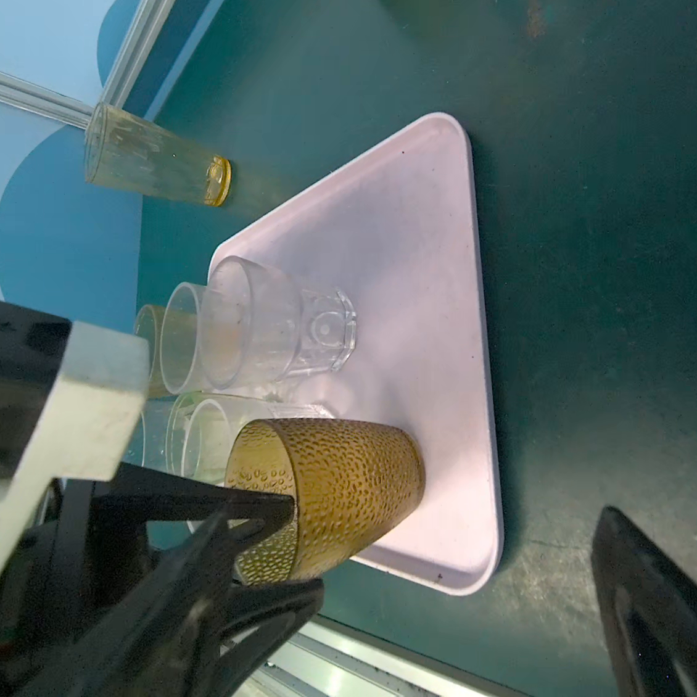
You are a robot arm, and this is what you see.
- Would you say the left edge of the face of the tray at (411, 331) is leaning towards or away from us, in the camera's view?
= Away
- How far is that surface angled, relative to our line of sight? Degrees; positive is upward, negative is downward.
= 5
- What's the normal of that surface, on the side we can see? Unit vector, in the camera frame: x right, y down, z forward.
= (-0.78, -0.04, -0.63)
